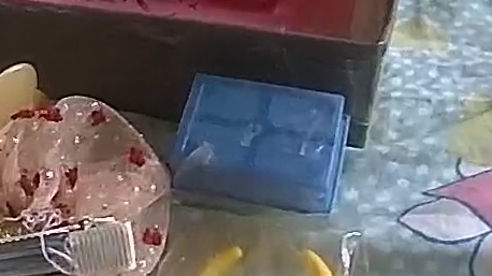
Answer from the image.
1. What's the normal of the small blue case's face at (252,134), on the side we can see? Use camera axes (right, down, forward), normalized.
[-0.03, -0.52, -0.85]
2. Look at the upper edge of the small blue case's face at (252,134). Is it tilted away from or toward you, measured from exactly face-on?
Away.
